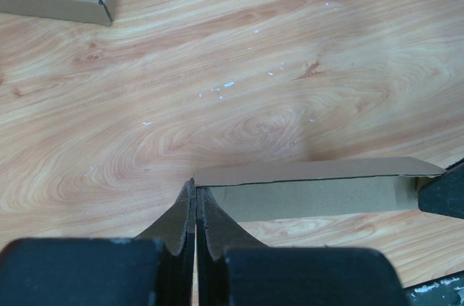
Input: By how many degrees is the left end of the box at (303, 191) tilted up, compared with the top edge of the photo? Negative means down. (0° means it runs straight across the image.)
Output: -3
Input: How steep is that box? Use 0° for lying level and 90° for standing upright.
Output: 3 degrees.
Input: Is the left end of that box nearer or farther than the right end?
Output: Nearer.
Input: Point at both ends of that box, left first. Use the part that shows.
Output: (195, 196) and (447, 183)
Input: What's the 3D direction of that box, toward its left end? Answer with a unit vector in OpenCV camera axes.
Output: [-0.98, 0.04, -0.17]
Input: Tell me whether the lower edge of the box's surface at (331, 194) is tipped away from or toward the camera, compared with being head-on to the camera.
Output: Away.
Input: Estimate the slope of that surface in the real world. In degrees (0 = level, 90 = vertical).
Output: 17 degrees.
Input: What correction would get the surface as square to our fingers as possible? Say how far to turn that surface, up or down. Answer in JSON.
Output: {"turn": "down", "degrees": 37}
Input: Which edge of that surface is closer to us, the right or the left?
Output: Left.
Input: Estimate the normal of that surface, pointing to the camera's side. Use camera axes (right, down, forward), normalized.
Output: [0.15, 0.24, -0.96]
